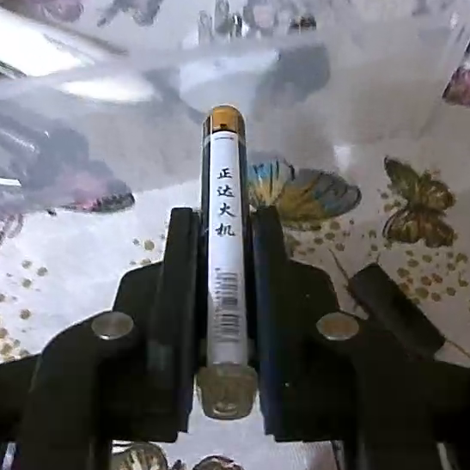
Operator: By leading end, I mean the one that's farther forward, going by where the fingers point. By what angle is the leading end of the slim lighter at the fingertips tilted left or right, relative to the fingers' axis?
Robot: 0°.
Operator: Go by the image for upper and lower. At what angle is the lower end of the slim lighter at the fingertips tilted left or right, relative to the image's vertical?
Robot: Right by 1°.
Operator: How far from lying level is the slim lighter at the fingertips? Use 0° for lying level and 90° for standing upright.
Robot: 17°.
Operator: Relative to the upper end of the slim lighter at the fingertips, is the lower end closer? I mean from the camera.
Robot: Yes.
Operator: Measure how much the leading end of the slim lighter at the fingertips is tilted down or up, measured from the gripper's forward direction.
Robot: Up by 13°.
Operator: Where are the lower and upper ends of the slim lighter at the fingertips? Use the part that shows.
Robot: (227, 420) and (224, 106)
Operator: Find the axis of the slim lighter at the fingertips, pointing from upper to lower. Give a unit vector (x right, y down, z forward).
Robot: (0.02, 0.70, -0.72)
